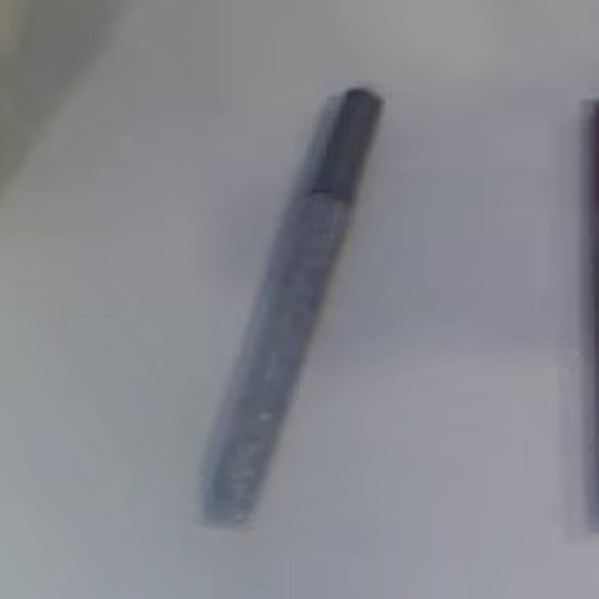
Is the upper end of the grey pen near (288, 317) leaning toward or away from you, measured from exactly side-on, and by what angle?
21° away.
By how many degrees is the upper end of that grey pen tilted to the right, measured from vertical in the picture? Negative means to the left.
19
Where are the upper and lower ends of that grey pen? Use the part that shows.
(364, 89) and (217, 526)
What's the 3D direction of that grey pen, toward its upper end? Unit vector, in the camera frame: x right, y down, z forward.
x=0.29, y=-0.88, z=0.36
